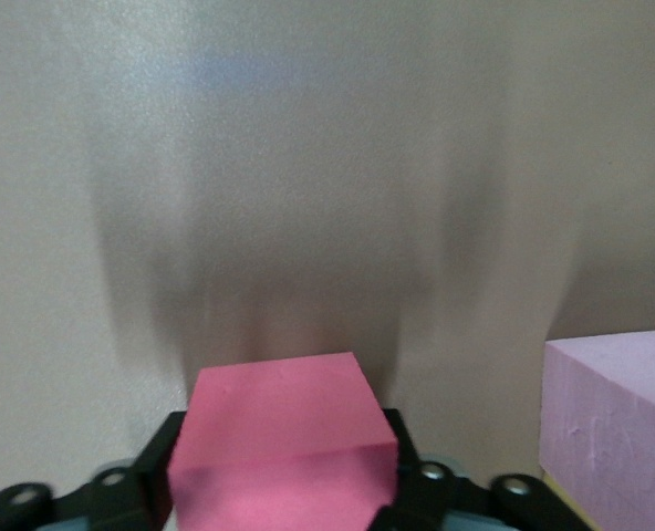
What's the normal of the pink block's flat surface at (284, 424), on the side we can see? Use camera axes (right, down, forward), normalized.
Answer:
x=-0.04, y=-0.98, z=-0.22
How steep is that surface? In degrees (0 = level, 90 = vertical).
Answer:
89 deg.
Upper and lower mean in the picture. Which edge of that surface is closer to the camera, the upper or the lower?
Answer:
Lower.
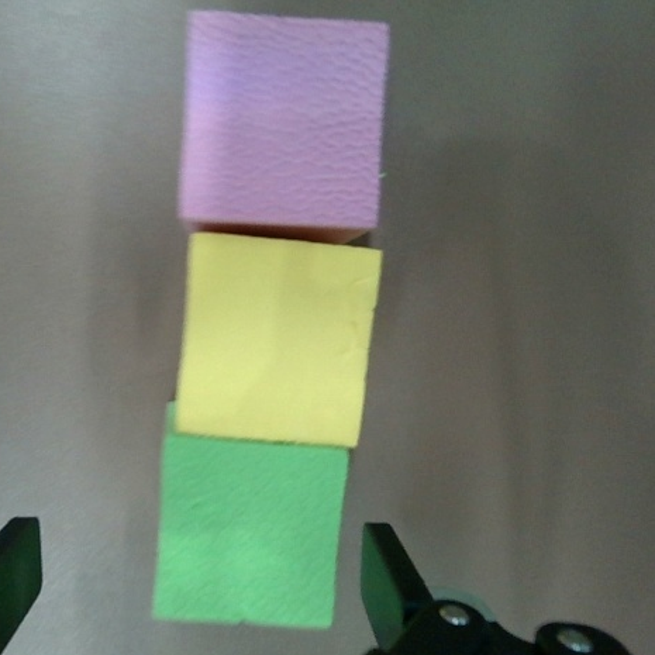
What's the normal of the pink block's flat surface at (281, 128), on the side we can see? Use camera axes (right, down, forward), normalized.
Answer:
x=0.23, y=0.06, z=-0.97
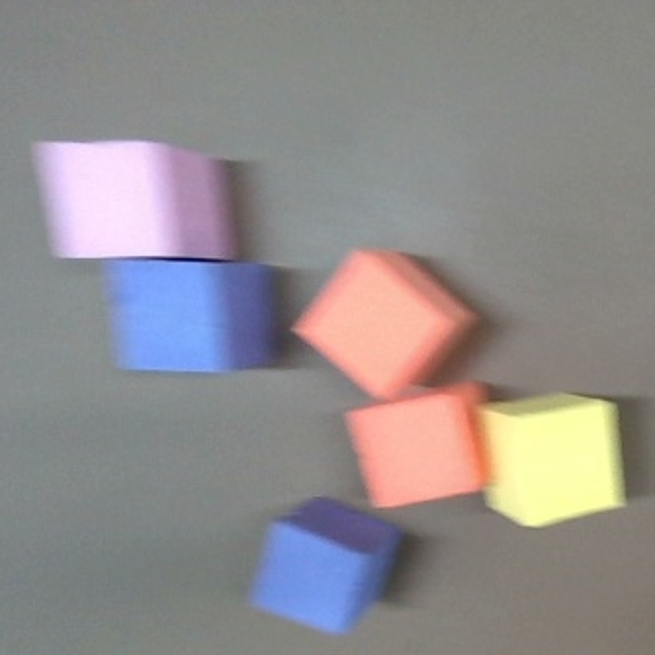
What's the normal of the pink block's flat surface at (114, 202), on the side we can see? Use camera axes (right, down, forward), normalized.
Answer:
x=-0.39, y=0.05, z=-0.92
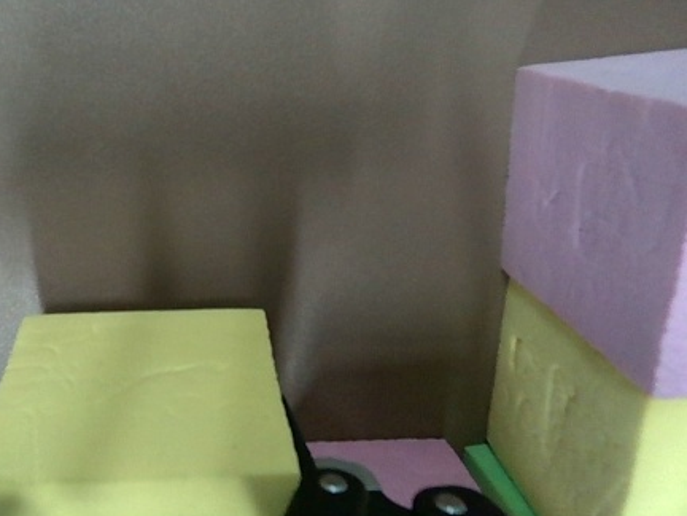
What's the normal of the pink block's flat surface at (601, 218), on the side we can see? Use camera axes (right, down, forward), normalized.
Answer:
x=-0.97, y=0.09, z=-0.22
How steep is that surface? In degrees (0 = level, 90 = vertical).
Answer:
87 deg.
